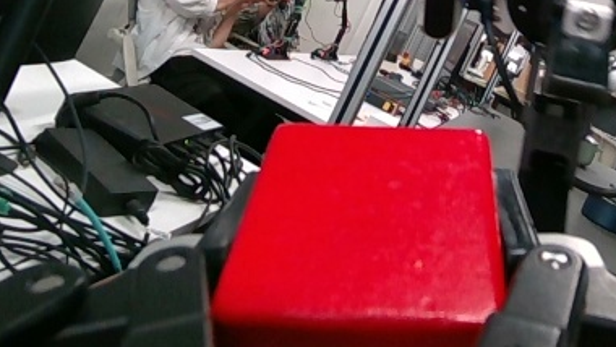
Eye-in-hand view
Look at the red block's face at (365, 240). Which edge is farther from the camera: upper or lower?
upper
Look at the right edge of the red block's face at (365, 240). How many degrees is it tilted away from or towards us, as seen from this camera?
towards by 2 degrees
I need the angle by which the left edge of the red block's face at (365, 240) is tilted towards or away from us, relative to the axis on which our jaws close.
towards by 2 degrees
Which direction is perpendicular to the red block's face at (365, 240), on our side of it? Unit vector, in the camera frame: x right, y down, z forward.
(-0.07, -0.73, -0.68)
